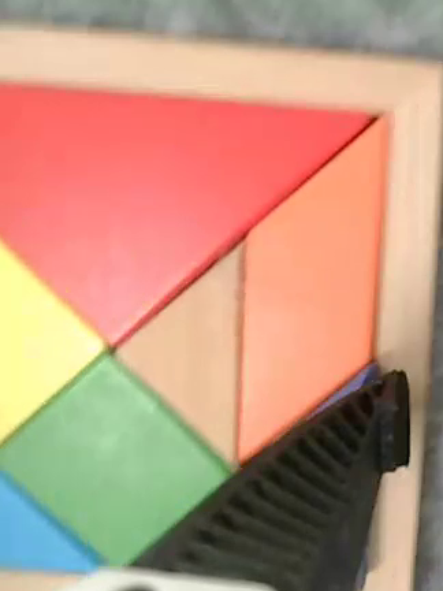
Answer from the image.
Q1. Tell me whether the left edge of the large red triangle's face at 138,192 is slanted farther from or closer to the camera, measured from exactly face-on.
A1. Farther from the camera.

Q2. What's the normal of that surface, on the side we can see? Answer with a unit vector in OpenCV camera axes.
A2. x=-0.35, y=0.15, z=-0.93

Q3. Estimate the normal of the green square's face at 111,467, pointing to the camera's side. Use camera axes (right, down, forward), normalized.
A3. x=-0.34, y=0.17, z=-0.92

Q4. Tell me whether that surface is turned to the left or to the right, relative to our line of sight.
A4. To the left.

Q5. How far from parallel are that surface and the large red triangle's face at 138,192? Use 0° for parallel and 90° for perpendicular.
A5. 2 degrees.

